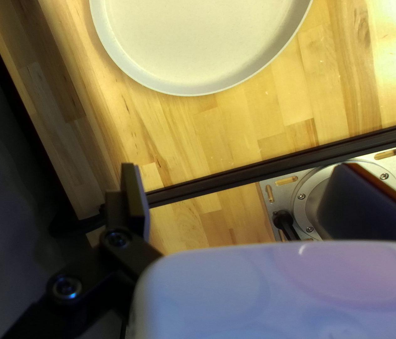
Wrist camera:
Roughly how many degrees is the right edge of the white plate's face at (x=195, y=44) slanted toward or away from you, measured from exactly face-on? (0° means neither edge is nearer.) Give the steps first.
Normal (right, down, forward): (0.08, 0.39, -0.92)
Result: 4 degrees away from me
